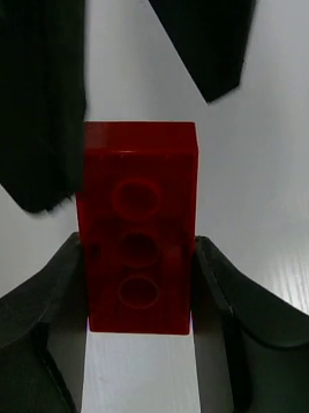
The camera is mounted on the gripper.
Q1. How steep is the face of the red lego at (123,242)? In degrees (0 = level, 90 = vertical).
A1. 31 deg

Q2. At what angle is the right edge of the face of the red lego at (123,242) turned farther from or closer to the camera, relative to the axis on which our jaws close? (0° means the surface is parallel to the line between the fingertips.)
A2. Closer to the camera by 3 deg

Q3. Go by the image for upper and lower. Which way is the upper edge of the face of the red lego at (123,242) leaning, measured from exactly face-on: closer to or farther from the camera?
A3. Closer to the camera

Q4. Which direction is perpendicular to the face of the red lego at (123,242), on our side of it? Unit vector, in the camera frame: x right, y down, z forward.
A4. [-0.03, 0.53, -0.85]

